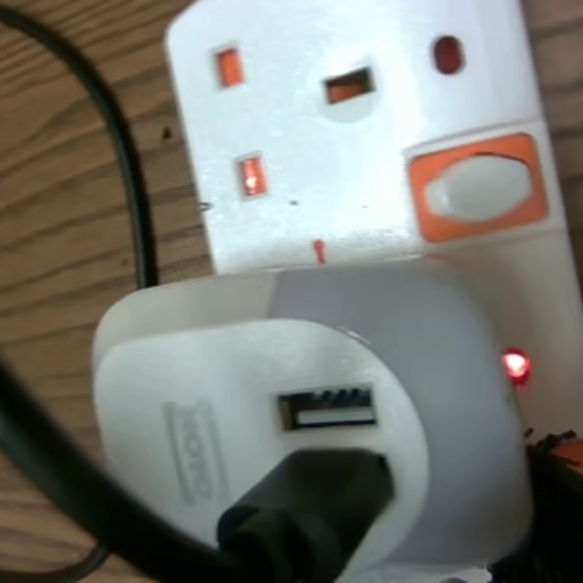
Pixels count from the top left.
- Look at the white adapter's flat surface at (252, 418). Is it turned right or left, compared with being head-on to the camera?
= left
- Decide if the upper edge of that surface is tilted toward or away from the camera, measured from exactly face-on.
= toward
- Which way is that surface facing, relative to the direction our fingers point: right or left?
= left
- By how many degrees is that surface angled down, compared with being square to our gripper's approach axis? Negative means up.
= -18
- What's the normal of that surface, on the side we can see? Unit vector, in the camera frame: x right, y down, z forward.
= x=-0.34, y=0.13, z=-0.93
